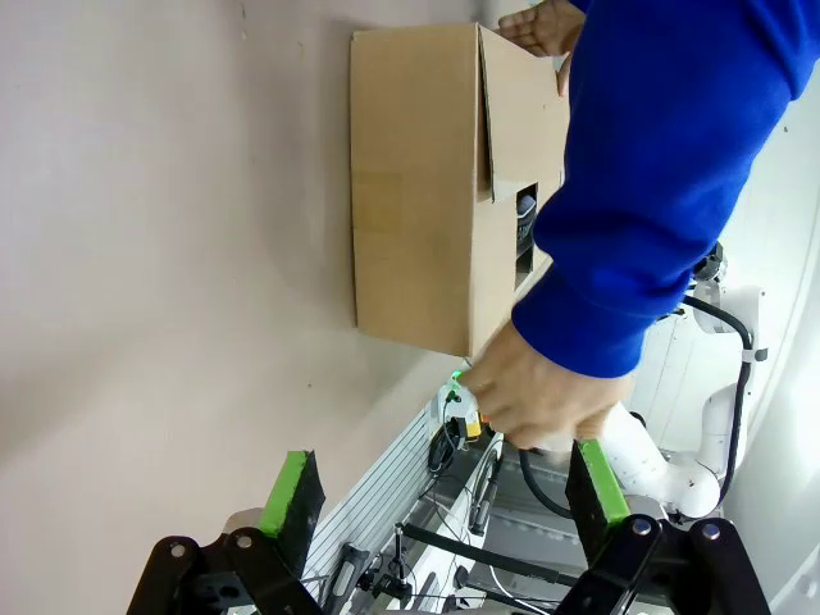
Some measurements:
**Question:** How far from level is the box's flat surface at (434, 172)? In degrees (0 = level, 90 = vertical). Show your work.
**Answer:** Normal (right, down, forward): (-0.45, 0.37, -0.82)
Up: (0.89, 0.20, -0.42)
Result: 89°

